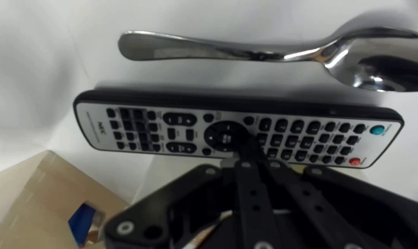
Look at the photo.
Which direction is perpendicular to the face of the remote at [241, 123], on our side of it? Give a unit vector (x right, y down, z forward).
(-0.04, 0.67, -0.74)
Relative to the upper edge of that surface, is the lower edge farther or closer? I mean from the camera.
farther
